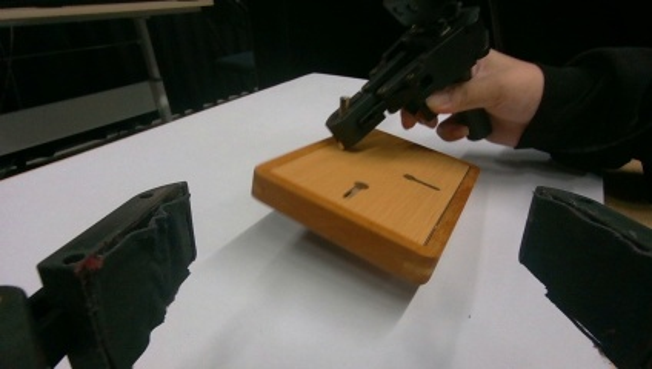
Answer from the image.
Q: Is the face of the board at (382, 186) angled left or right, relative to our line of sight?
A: Right
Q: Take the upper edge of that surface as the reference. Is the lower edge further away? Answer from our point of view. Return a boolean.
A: False
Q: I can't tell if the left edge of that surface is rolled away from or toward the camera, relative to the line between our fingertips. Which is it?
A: Toward the camera
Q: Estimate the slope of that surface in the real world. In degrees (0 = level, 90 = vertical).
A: 12°
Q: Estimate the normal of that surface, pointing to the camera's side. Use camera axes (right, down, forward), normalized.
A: (0.18, -0.86, -0.48)
